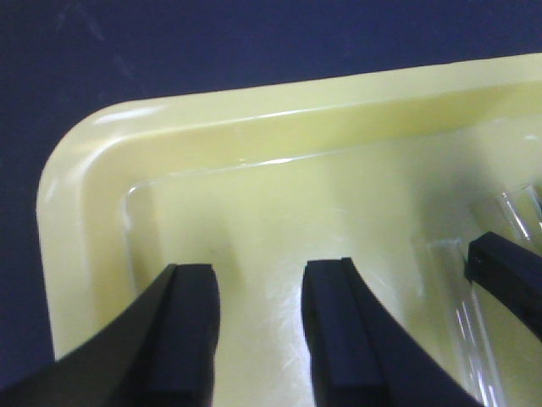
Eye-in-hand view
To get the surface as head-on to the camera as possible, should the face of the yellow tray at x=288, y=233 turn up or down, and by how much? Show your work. Normal (right, down, forward): x=0.20, y=-0.20, z=-0.96
Result: Turn it down by 8 deg.
